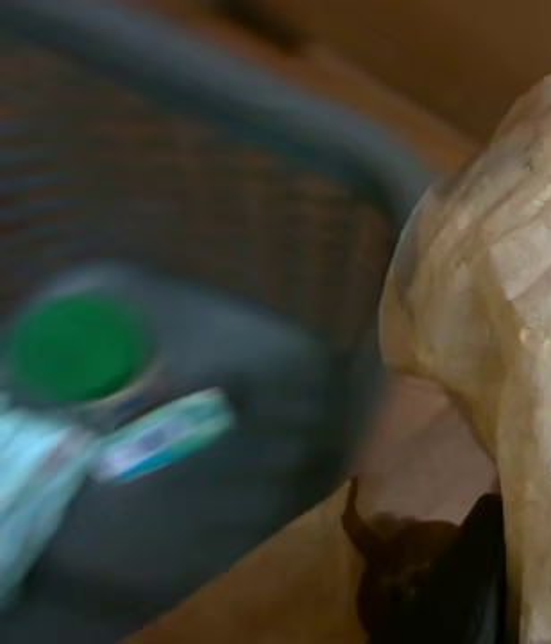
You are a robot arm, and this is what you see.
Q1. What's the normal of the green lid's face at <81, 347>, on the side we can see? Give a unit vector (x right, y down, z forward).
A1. (-0.11, -0.35, -0.93)

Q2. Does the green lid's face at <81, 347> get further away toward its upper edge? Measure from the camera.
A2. yes

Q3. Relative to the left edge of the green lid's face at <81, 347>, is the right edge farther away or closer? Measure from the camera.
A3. closer

